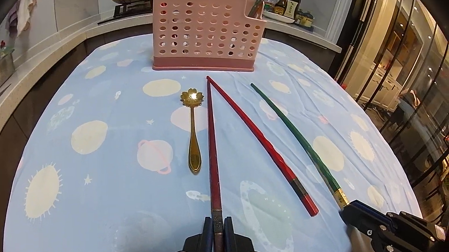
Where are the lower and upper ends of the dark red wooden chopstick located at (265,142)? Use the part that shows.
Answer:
(315,215) and (206,76)
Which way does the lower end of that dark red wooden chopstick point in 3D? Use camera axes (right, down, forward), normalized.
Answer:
(0.46, 0.64, -0.62)
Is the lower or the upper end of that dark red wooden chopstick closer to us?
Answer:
lower
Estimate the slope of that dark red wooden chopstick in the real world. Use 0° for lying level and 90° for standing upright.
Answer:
1°
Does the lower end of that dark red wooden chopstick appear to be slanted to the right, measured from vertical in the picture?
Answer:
yes
